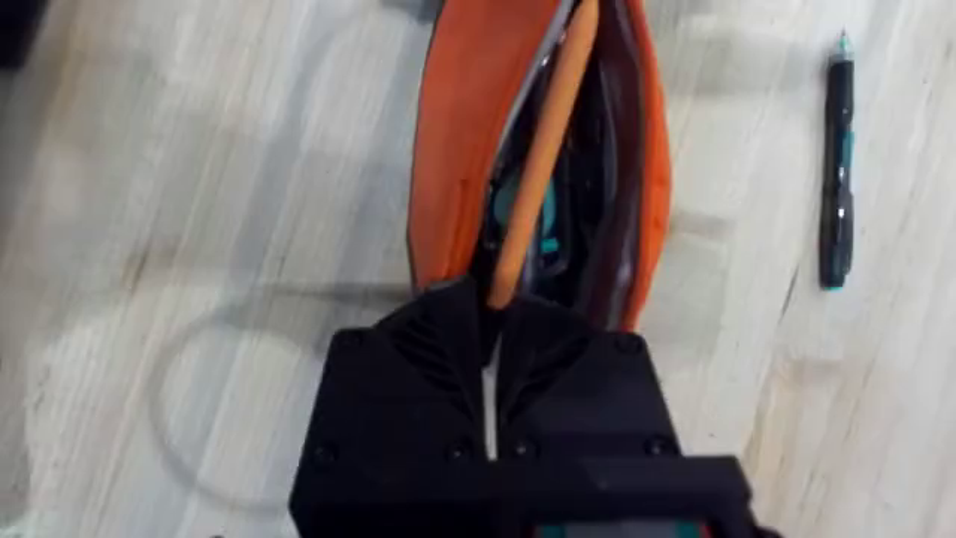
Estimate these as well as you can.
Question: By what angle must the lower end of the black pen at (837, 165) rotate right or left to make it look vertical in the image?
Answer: Turn it 1 degree right

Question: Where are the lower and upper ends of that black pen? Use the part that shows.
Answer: (835, 289) and (840, 32)

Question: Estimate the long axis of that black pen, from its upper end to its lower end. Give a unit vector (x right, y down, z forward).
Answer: [-0.01, 1.00, 0.04]

